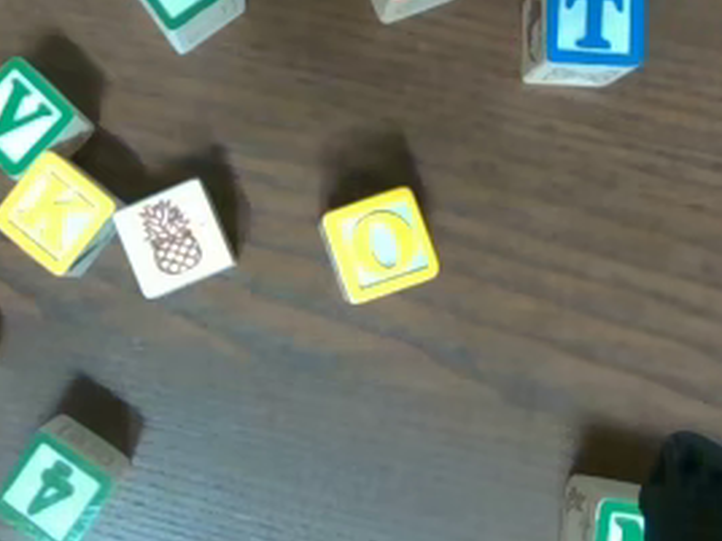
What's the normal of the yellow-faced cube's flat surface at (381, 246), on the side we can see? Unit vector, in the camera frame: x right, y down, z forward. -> x=0.08, y=0.02, z=-1.00
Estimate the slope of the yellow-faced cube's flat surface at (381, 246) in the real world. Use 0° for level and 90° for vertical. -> 2 degrees.
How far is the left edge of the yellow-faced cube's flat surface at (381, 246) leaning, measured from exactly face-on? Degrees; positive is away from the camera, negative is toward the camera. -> -6
